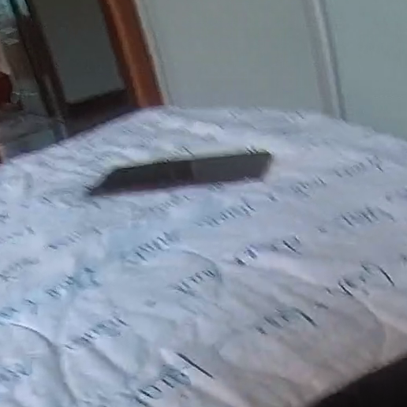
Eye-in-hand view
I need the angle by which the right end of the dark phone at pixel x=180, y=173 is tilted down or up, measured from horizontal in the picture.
7 degrees up

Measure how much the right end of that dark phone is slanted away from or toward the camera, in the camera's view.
19 degrees toward the camera

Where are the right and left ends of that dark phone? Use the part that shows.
x=272, y=164 and x=87, y=186

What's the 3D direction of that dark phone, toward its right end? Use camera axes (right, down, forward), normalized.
[0.95, -0.10, -0.29]

